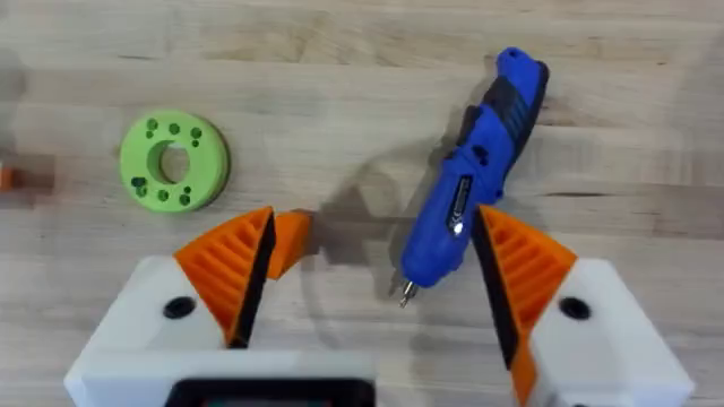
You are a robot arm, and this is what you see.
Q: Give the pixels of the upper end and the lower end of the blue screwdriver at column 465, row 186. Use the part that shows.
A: column 535, row 56 and column 401, row 306
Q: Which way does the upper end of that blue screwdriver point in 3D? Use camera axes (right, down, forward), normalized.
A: x=0.47, y=-0.88, z=-0.01
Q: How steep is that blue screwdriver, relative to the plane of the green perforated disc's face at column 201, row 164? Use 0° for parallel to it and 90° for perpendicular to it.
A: 3 degrees.
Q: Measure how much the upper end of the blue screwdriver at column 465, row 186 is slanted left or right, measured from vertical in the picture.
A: Right by 28 degrees.
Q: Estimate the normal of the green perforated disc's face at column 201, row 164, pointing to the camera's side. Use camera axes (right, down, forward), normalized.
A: x=-0.04, y=0.05, z=-1.00
